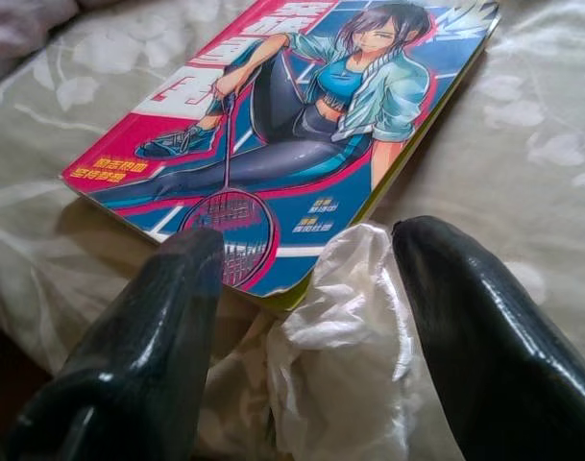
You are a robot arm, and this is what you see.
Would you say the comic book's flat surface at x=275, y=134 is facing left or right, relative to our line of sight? left
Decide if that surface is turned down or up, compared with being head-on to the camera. up
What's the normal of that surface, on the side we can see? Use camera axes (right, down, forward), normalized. (-0.19, -0.54, -0.82)
